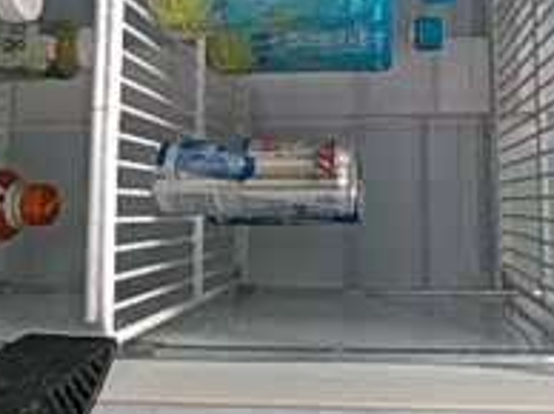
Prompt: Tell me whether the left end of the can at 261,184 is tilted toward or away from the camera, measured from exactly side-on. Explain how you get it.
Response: Ends: left 156,180; right 362,189
Axis, right to left (right, down, forward): x=-0.99, y=-0.05, z=0.13
Result: away

